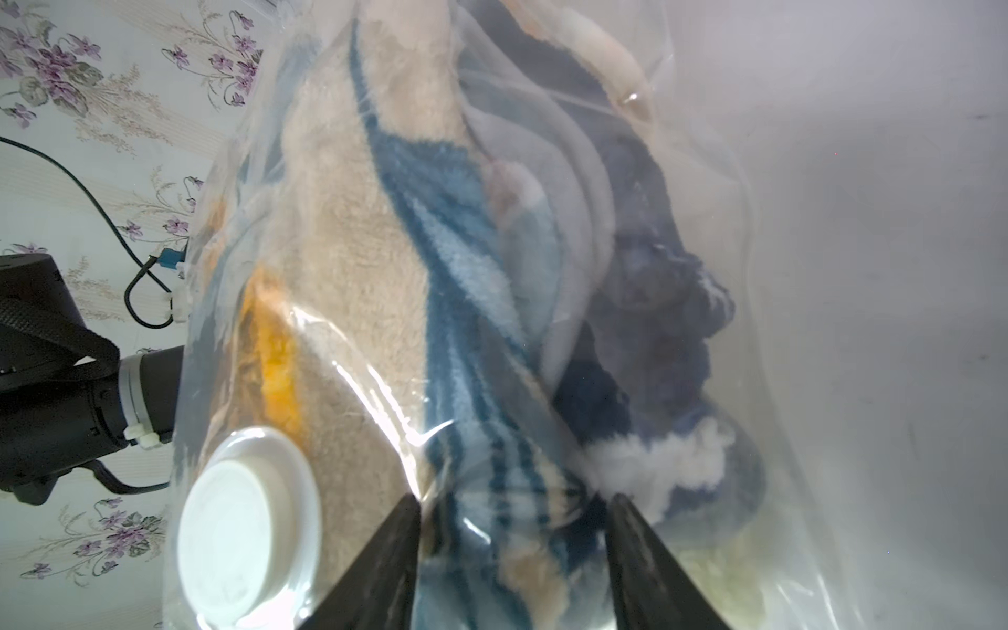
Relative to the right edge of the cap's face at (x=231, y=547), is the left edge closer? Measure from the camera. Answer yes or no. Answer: no
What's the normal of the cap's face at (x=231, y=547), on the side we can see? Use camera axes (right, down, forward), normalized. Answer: [-0.34, -0.12, -0.93]
